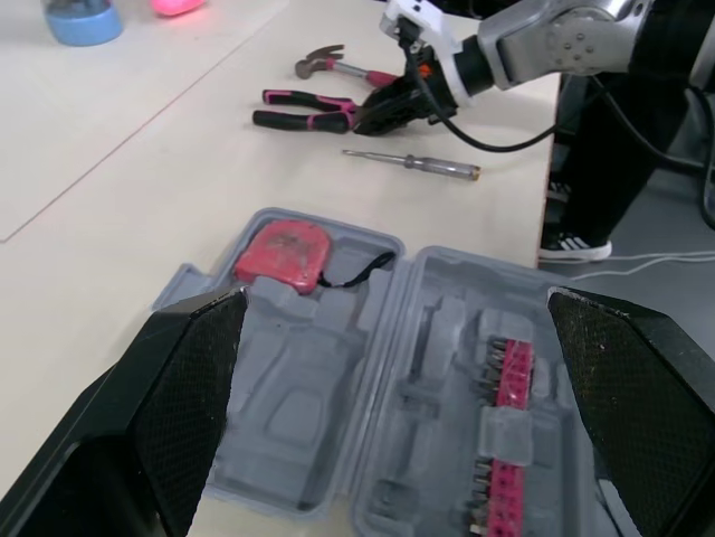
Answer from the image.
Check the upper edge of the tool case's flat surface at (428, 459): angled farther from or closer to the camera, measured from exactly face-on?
farther
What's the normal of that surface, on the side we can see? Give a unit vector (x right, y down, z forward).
[0.03, -0.64, -0.77]
